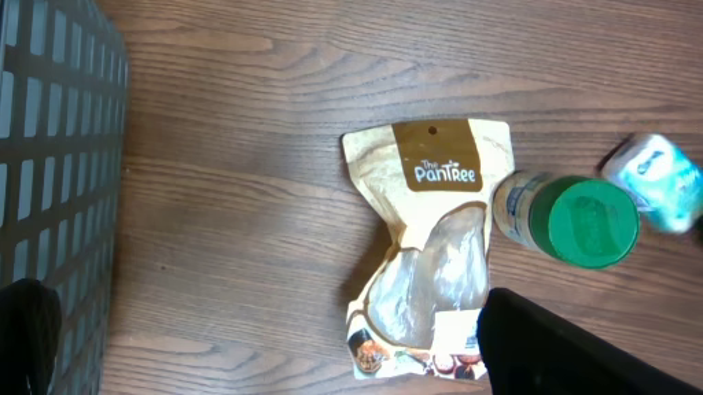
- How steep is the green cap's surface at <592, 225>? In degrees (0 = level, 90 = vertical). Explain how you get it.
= Normal (right, down, forward): [0.17, 0.13, -0.98]
Up: [0.18, 0.13, -0.98]
Result: 0 degrees
